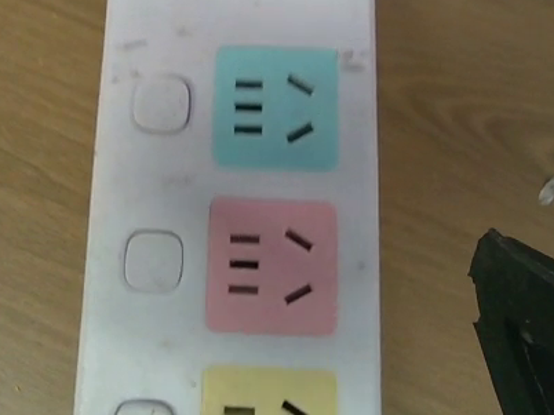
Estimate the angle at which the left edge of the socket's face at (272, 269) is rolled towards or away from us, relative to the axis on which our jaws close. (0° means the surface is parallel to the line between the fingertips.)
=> 0 degrees
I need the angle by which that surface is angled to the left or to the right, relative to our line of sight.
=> right by 5 degrees
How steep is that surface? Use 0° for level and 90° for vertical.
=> 0 degrees
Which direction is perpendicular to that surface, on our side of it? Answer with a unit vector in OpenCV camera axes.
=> x=0.10, y=0.02, z=-1.00
